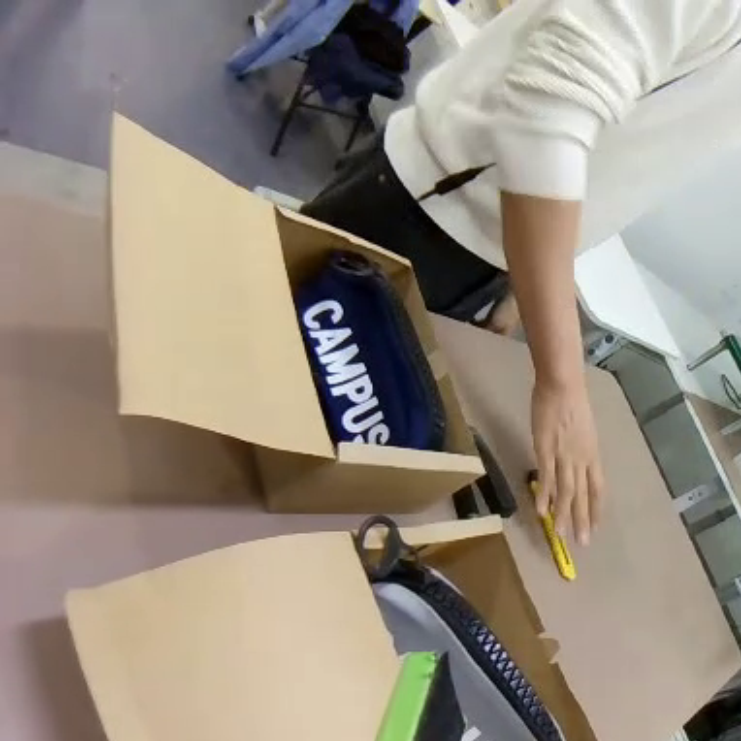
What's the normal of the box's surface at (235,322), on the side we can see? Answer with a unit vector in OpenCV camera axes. x=0.82, y=-0.43, z=-0.38
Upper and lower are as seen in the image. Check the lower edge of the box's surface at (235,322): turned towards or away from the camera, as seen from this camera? Towards.
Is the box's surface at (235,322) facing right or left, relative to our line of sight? Right.
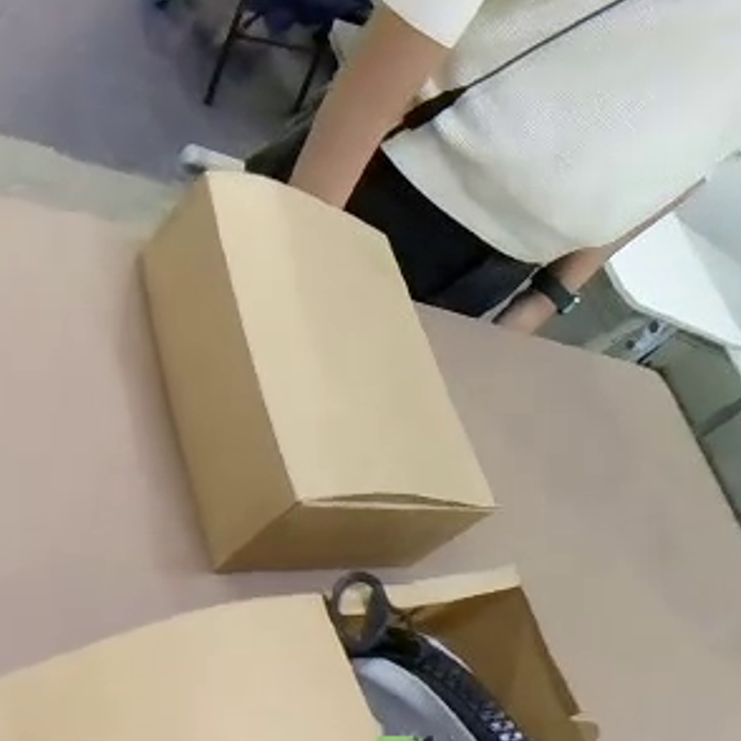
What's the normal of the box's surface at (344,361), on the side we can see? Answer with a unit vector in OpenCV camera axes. x=0.63, y=-0.53, z=-0.56
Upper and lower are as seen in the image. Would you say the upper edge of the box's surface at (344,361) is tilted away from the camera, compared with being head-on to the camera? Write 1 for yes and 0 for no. 1
